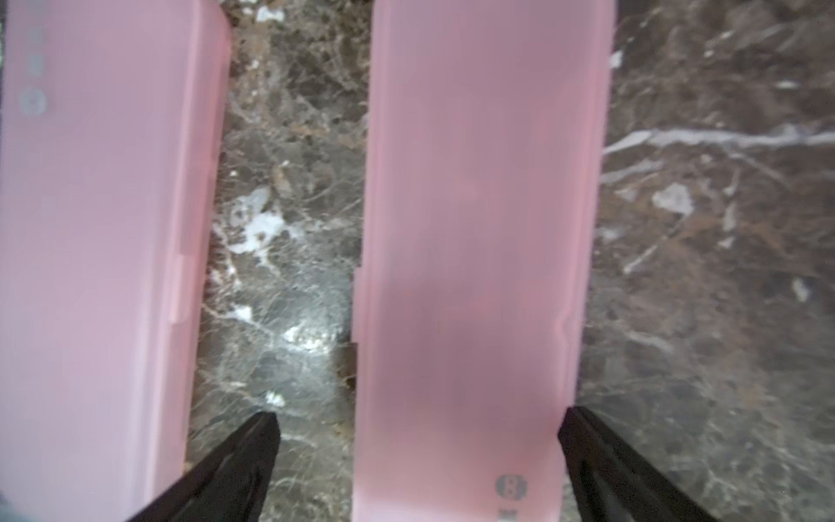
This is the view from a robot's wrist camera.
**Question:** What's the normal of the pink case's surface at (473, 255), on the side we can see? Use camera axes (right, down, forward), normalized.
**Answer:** [-0.09, 0.08, -0.99]

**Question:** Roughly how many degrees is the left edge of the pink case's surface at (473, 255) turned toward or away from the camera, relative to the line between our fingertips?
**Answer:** Away by 5°

